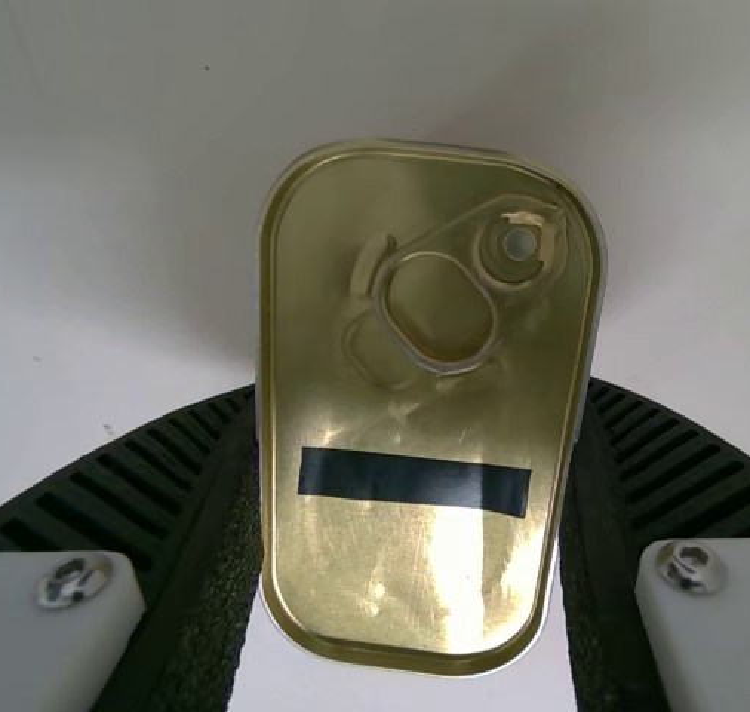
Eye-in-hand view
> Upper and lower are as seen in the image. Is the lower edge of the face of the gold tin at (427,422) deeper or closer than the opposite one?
deeper
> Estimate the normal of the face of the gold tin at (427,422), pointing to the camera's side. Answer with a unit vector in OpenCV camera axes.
[-0.16, 0.20, -0.97]
